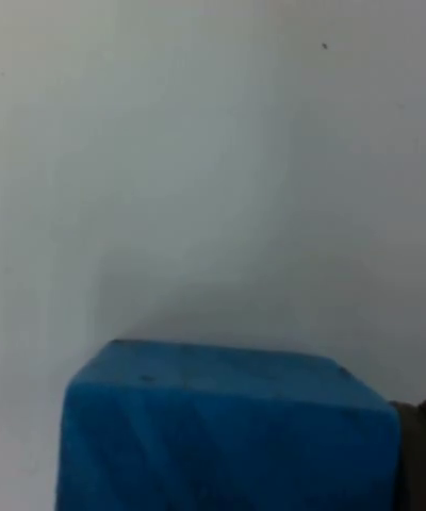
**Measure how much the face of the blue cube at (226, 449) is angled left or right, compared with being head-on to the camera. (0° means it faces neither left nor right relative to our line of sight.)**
Right by 1 deg.

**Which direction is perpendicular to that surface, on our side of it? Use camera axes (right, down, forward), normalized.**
[0.00, -0.10, -0.99]

